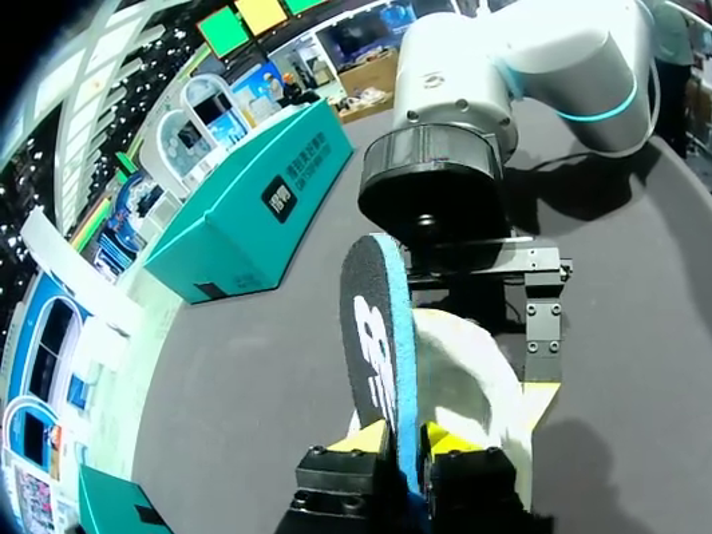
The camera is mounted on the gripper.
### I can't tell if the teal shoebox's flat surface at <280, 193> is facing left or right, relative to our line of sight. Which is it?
Right

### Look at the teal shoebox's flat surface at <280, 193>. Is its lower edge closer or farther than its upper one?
Closer

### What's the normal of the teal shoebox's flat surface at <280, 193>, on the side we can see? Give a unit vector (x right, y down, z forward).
[0.84, -0.10, -0.53]

